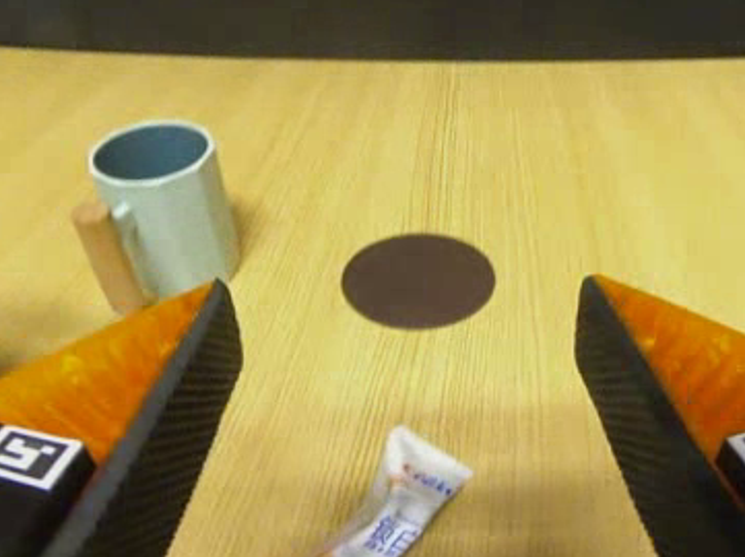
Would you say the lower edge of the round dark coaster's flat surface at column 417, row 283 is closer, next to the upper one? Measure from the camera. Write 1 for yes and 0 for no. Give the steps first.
Normal (right, down, forward): x=-0.06, y=-0.66, z=-0.75
Result: 1
